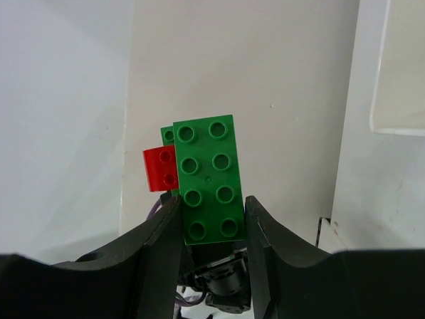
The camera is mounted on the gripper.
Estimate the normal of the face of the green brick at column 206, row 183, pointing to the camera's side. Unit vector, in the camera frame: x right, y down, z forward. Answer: [-0.10, -0.07, -0.99]
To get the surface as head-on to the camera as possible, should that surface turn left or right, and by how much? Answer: turn it right by 7 deg
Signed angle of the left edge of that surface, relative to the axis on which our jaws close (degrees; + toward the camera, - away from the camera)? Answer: -3
